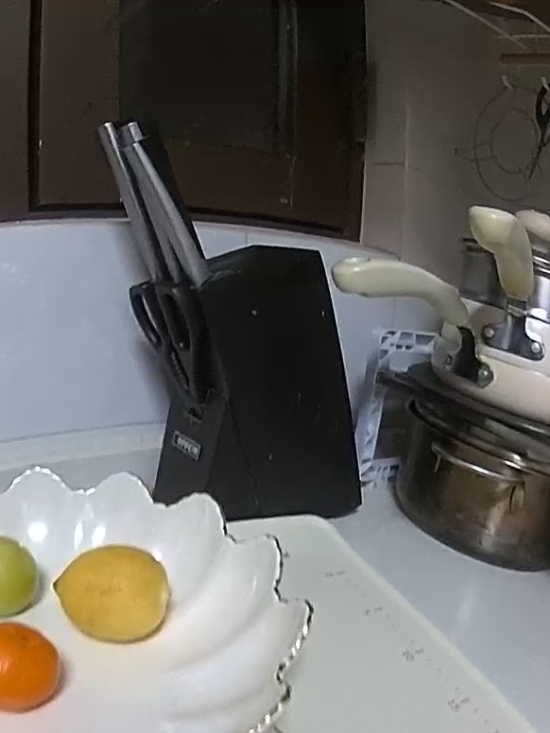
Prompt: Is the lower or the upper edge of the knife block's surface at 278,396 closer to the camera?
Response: Upper

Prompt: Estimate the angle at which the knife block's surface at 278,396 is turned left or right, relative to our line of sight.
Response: Right by 35°

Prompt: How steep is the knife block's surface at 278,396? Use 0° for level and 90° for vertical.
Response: 90°

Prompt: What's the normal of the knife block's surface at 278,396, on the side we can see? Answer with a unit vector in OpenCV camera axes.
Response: (0.55, 0.21, -0.81)

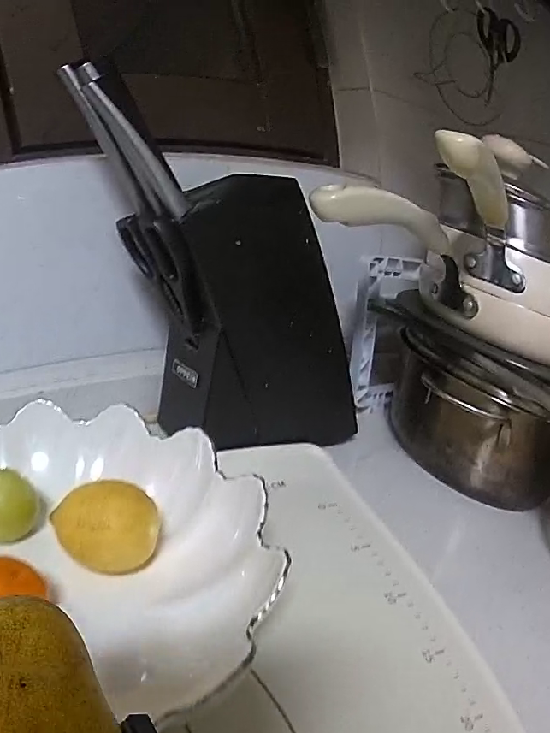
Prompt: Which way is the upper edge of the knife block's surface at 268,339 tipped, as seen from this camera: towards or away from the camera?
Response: Towards

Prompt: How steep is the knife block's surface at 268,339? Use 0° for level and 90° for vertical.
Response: 90°

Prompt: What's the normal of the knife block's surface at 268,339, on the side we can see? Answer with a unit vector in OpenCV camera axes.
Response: (0.52, 0.34, -0.78)

